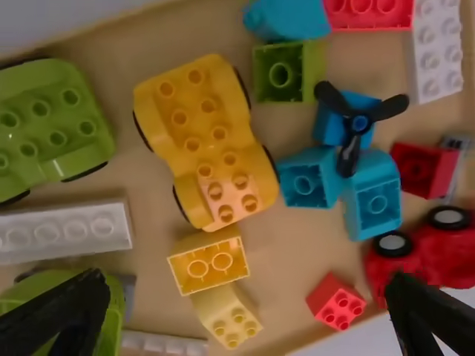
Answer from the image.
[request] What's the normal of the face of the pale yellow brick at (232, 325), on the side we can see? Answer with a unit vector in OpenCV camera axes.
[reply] [0.20, 0.28, -0.94]
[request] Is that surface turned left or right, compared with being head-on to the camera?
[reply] right
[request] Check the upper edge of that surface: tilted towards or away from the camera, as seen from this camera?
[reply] towards
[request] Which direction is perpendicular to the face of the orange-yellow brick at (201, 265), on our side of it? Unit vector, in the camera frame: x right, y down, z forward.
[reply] [0.15, 0.27, -0.95]
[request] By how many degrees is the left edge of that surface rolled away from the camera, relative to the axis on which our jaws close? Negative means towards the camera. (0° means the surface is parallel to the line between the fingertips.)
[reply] -10
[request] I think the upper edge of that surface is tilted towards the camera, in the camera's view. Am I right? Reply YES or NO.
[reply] YES
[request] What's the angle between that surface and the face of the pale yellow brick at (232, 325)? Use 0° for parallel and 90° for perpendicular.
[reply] 3°
